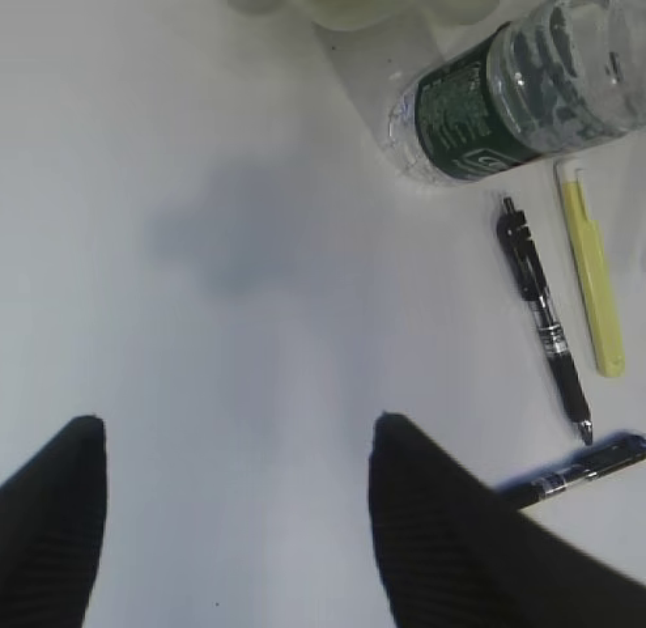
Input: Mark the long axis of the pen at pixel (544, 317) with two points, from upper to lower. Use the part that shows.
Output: (501, 198) and (589, 444)
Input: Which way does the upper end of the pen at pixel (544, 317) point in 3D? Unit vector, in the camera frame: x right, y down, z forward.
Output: [-0.35, -0.92, -0.18]
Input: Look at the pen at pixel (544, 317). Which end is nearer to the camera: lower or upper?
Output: Upper.
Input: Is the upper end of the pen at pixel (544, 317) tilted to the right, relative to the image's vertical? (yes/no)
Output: No.
